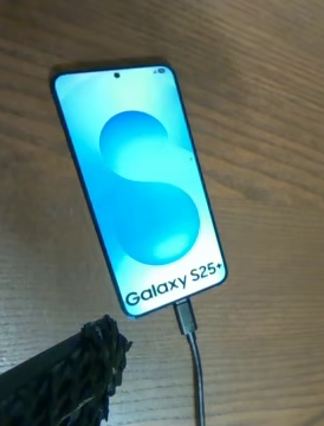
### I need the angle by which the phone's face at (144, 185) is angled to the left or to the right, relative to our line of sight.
Right by 11 degrees

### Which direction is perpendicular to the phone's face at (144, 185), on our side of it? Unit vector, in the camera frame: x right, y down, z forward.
x=0.23, y=0.03, z=-0.97

